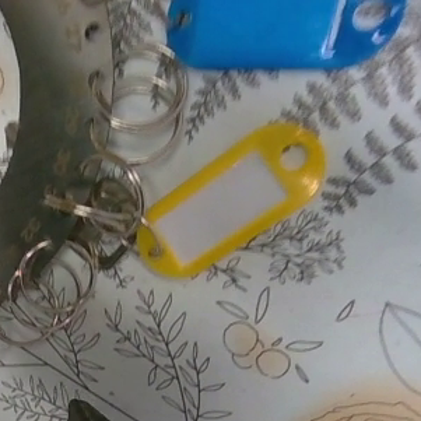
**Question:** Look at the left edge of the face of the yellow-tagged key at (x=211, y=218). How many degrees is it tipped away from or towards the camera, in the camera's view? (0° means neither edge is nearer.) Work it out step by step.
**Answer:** Normal (right, down, forward): x=0.00, y=0.03, z=-1.00
Result: 0°

